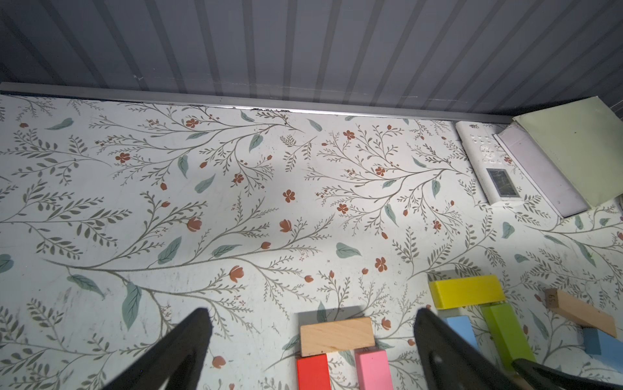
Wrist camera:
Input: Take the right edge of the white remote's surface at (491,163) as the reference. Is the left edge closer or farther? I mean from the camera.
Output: Closer.
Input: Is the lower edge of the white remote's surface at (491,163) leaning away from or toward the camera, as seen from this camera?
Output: Toward.
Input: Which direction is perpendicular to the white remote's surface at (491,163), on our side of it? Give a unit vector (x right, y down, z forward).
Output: (0.17, -0.46, -0.87)
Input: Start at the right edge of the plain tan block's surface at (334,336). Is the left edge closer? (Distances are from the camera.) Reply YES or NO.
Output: YES
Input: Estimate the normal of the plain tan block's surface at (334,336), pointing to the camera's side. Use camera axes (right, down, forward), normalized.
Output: (0.17, -0.44, -0.88)
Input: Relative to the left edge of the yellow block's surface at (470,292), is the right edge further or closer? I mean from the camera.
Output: Further.
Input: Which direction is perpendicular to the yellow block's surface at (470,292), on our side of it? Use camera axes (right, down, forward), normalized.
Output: (0.17, -0.43, -0.89)
